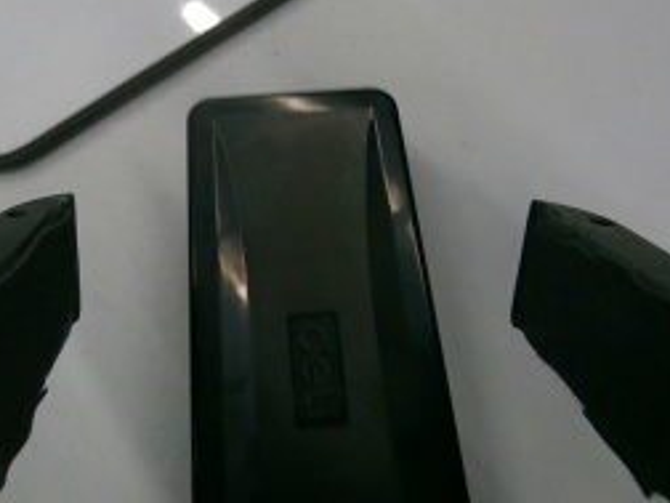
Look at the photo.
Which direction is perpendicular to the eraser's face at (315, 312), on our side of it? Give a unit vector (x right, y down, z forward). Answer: [0.12, -0.29, -0.95]
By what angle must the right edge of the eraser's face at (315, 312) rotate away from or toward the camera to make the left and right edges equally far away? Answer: Turn it 5° toward the camera
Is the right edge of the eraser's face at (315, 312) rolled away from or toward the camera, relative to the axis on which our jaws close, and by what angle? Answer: 3° toward the camera
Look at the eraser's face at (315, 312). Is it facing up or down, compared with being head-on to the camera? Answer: Up
